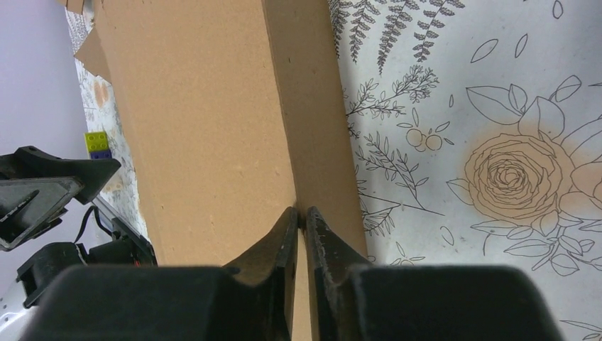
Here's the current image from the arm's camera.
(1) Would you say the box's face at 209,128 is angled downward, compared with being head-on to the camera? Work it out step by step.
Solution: Normal (right, down, forward): (-0.68, 0.19, -0.71)
Result: Yes.
